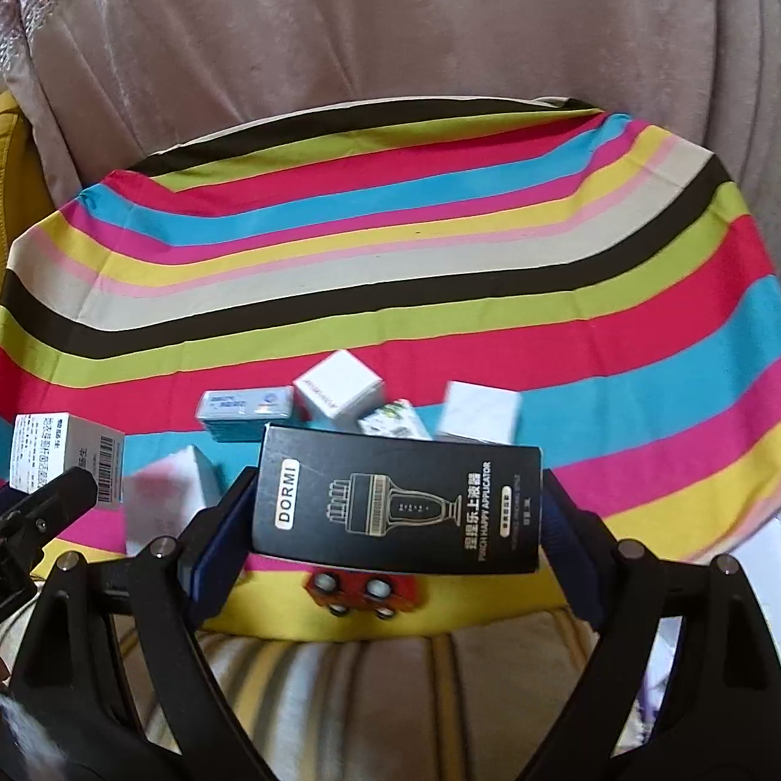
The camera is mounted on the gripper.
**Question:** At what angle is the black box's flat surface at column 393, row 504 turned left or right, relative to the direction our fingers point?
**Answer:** right by 4°

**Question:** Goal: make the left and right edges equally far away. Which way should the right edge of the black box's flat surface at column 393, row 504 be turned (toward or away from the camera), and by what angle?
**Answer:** turn it toward the camera by 3°

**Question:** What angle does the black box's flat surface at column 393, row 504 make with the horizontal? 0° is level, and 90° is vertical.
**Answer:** 19°

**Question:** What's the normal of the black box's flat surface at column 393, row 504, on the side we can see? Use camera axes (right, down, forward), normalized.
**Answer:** (0.04, -0.37, -0.93)

